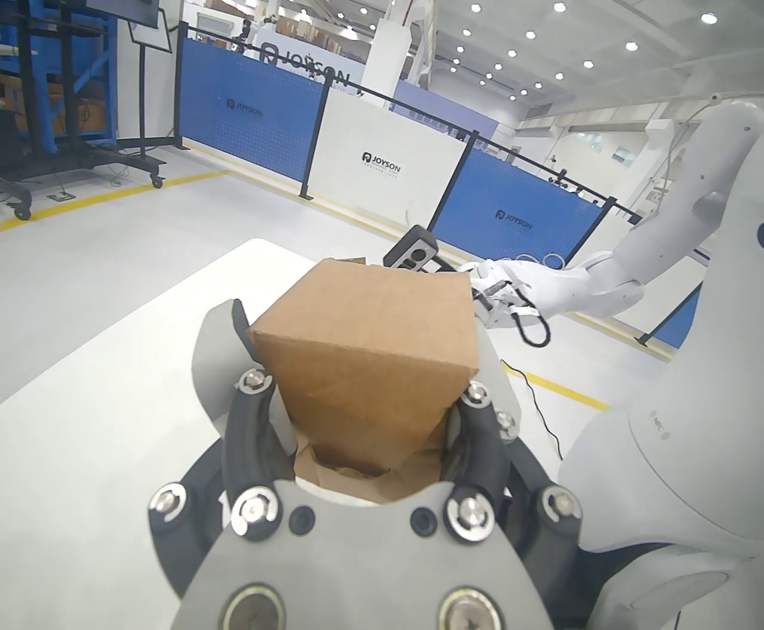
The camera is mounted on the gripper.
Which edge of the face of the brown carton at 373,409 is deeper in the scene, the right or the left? the left edge
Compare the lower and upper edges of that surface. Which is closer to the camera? the upper edge
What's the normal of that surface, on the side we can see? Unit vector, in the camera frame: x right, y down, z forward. [-0.18, 0.50, -0.85]
